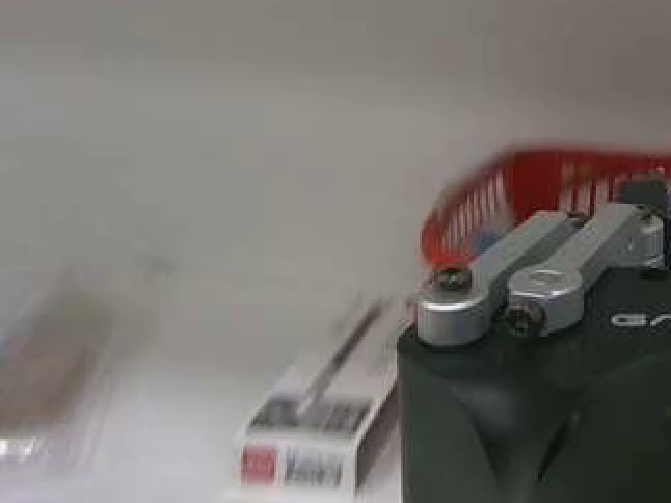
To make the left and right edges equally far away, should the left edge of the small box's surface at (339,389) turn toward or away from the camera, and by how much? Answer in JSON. {"turn": "toward", "degrees": 5}
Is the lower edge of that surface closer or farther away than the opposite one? closer
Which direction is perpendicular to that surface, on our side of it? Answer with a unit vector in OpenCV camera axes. x=-0.03, y=-0.92, z=-0.40
